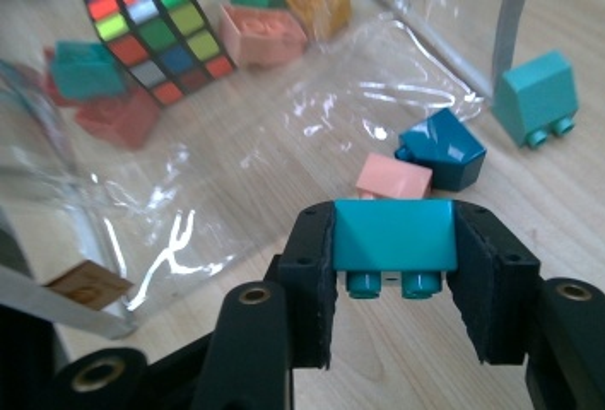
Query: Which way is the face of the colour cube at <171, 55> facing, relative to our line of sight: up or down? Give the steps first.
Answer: Normal (right, down, forward): x=0.43, y=0.78, z=-0.46
Result: Down
